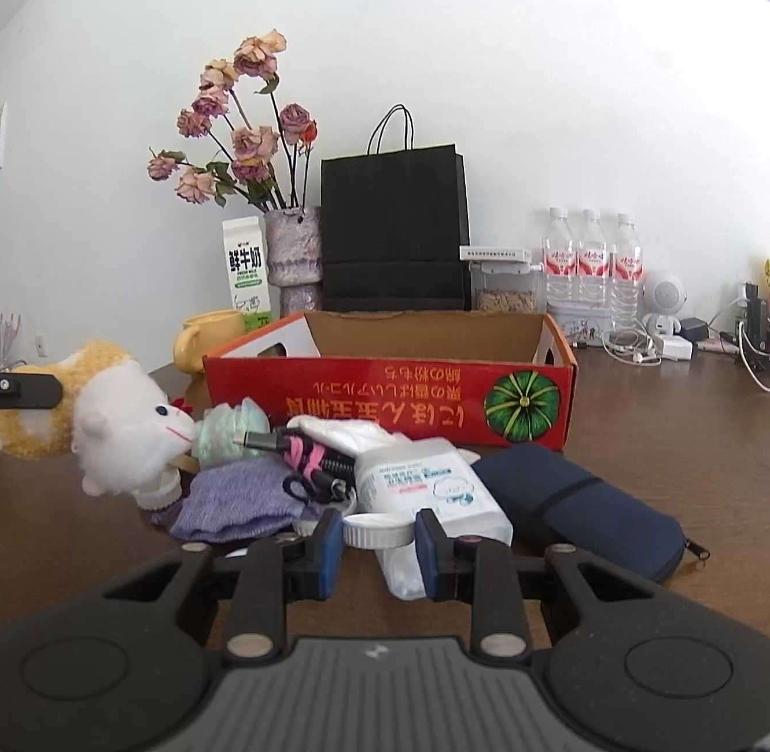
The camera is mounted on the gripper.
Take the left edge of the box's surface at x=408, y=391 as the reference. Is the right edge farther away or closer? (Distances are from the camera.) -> closer
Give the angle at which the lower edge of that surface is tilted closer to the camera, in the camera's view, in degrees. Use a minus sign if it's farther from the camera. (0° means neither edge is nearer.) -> -23
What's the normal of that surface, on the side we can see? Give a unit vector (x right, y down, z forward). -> (-0.26, 0.34, -0.90)
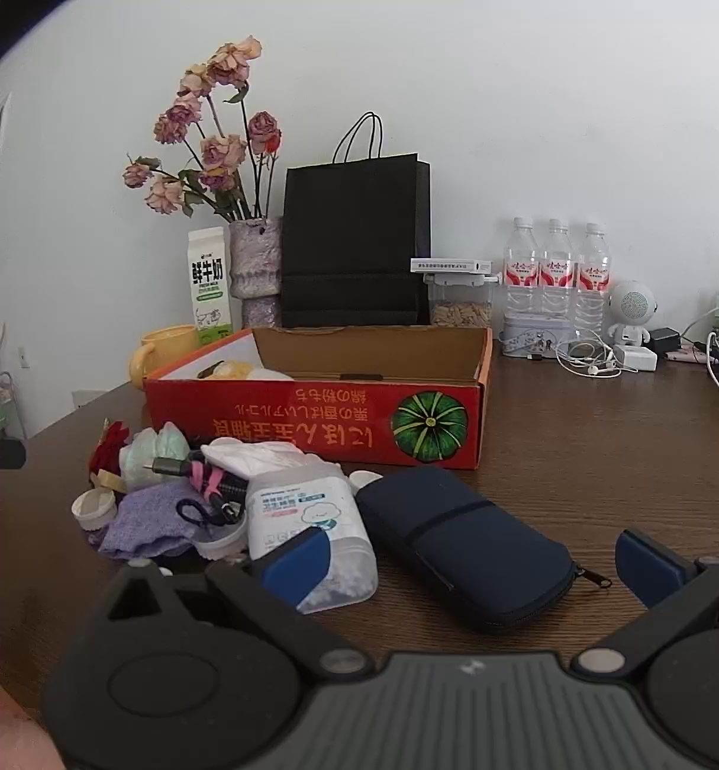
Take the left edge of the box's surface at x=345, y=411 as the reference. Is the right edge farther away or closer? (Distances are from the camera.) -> closer
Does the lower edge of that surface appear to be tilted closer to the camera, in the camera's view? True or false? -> false
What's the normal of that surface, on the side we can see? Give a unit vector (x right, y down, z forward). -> (-0.29, 0.35, -0.89)
